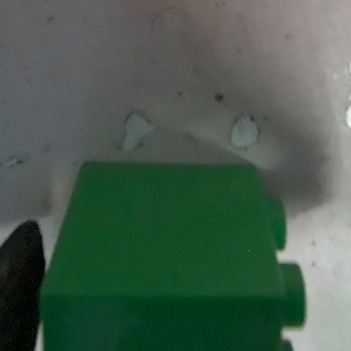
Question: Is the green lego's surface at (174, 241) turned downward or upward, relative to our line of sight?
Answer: Upward

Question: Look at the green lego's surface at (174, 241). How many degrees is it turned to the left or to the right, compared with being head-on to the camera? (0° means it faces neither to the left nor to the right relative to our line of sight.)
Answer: 1 deg to the right

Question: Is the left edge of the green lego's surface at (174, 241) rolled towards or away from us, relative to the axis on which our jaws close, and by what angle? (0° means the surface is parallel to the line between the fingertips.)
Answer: 2 deg towards us

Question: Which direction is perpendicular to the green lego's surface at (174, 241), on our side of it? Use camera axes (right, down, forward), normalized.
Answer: (0.01, -0.82, -0.58)

